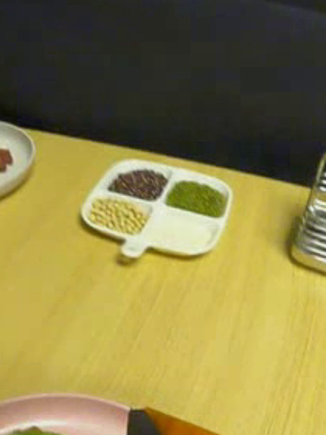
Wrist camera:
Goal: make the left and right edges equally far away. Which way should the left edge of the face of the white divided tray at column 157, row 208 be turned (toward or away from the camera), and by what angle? turn it 7 degrees away from the camera
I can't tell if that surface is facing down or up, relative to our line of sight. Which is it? up
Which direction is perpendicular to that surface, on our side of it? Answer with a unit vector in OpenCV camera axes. x=0.09, y=-0.75, z=-0.66
